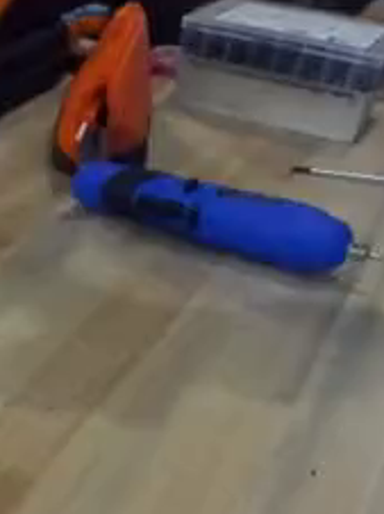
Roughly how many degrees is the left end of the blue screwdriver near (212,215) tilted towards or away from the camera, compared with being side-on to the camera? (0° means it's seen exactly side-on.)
16° away.

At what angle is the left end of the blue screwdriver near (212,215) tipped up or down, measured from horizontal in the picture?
17° up.

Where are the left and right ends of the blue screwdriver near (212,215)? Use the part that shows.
(75,173) and (357,260)

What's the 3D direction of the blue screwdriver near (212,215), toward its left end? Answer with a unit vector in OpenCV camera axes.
x=-0.91, y=-0.31, z=0.28

